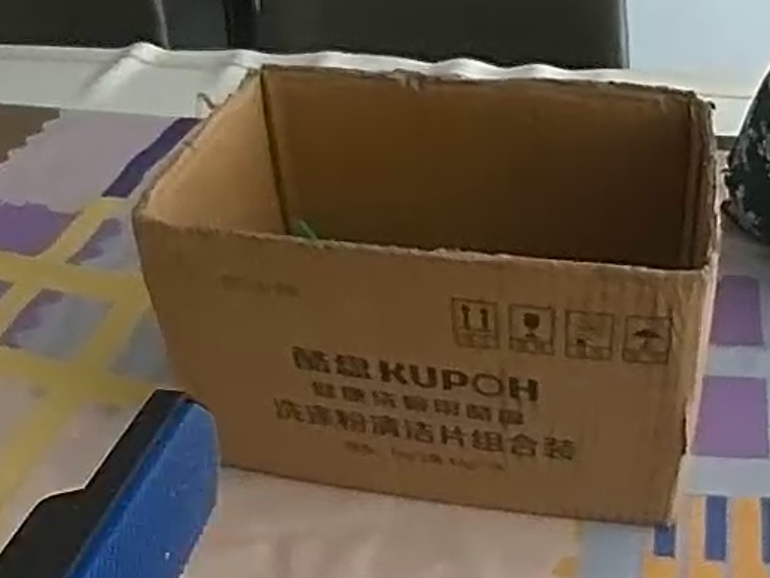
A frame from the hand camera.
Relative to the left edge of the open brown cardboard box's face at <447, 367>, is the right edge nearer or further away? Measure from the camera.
Nearer.

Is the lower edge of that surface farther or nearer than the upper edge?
Farther.

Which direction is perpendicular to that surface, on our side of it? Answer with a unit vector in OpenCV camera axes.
x=-0.28, y=0.62, z=-0.73

